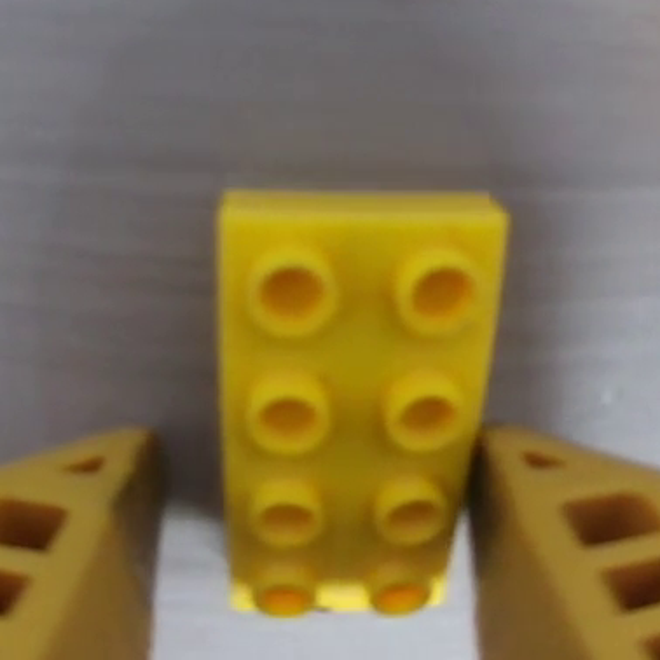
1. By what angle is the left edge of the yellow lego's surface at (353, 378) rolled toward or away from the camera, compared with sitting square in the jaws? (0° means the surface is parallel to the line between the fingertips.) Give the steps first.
Normal (right, down, forward): (0.05, 0.42, -0.91)
Line between the fingertips: (1.00, 0.00, 0.05)
Result: 0°
